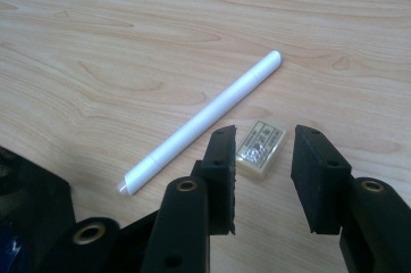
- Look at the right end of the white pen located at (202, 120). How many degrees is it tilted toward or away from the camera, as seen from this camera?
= away from the camera by 11°
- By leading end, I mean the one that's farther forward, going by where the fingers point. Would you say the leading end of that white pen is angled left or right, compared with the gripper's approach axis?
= right
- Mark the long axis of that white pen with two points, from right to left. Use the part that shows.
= (280, 54) and (120, 191)
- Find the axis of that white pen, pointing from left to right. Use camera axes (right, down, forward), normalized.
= [0.74, -0.66, 0.13]
